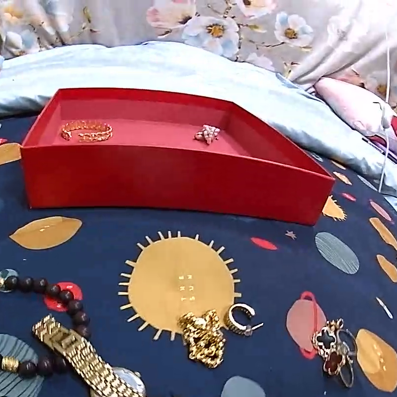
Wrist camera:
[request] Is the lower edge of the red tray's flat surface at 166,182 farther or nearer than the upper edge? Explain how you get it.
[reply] Normal (right, down, forward): [0.24, 0.54, -0.81]
Result: Farther
